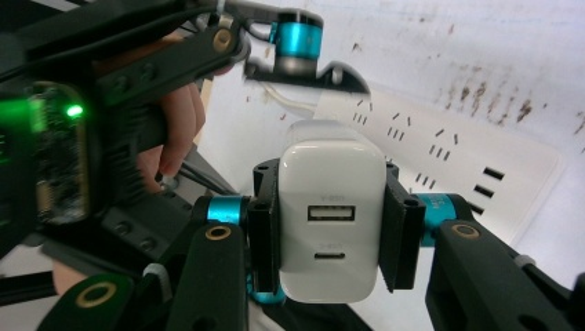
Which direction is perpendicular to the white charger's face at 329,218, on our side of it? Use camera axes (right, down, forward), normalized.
[0.01, 0.25, -0.97]
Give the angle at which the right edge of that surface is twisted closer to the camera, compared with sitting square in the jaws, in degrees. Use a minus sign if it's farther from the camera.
0
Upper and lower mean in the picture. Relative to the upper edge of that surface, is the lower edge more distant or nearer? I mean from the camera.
more distant
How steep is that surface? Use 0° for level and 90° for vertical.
50°
